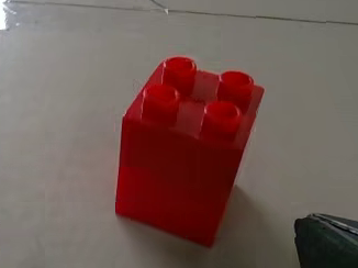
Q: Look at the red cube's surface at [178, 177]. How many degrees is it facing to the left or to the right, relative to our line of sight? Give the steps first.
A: Normal (right, down, forward): (-0.26, 0.50, -0.83)
Result: Left by 19 degrees.
